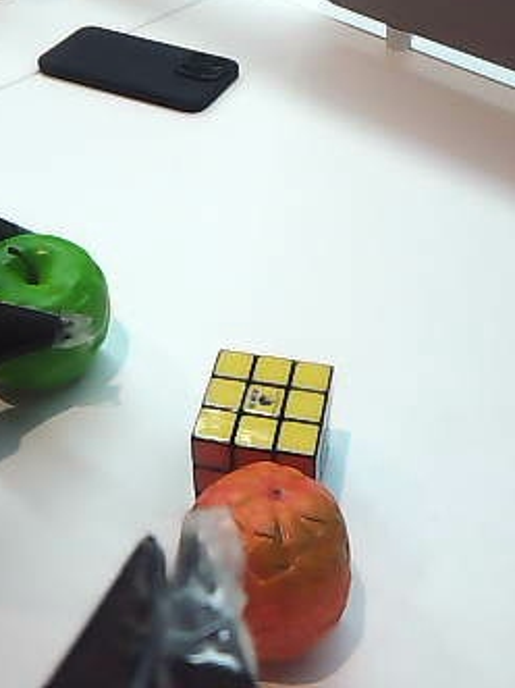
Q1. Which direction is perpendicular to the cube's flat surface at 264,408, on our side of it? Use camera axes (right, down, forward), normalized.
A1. [-0.01, -0.71, -0.70]

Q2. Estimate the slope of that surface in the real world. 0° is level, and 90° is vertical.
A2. 1°.

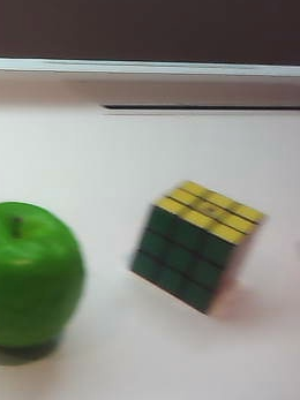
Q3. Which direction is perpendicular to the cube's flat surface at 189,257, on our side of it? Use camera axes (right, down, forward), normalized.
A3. [-0.44, 0.32, -0.84]

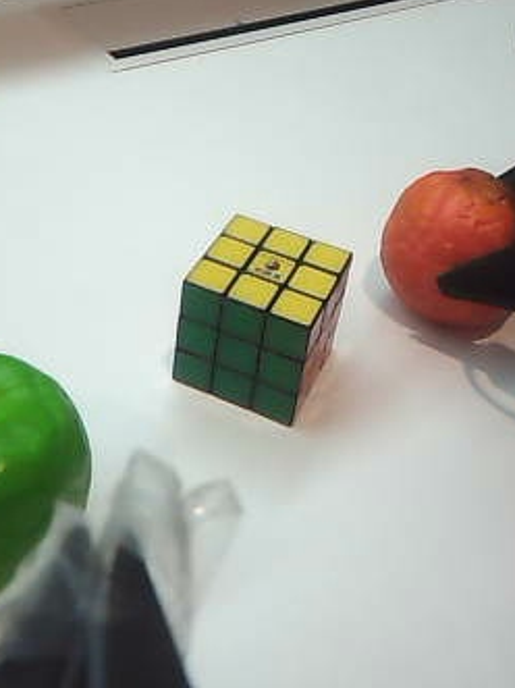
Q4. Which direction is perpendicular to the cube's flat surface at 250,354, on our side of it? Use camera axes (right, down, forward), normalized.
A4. [-0.38, 0.60, -0.71]

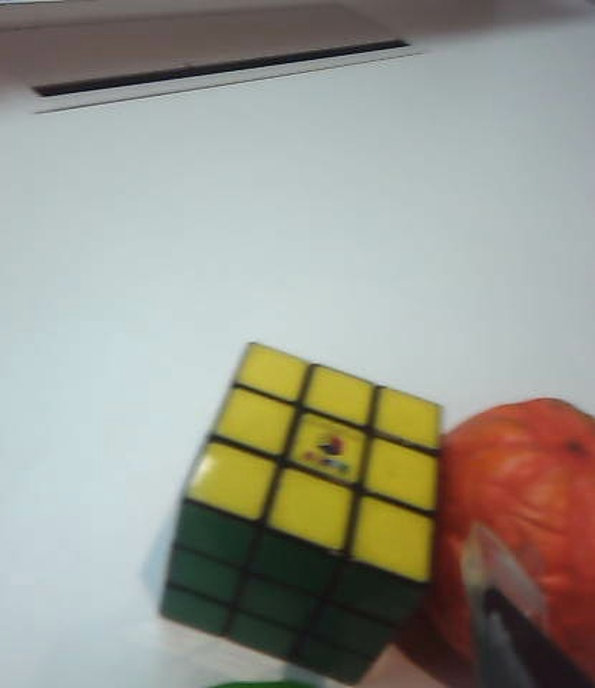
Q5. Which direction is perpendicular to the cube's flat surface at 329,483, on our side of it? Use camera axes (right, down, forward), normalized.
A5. [0.23, -0.71, -0.66]

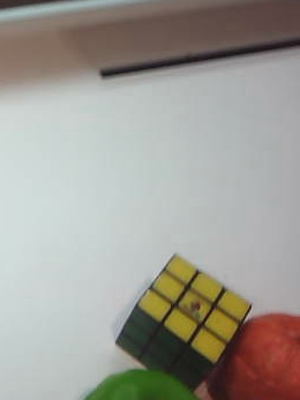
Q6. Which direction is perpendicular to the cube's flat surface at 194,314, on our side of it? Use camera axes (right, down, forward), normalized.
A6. [0.25, -0.63, -0.74]

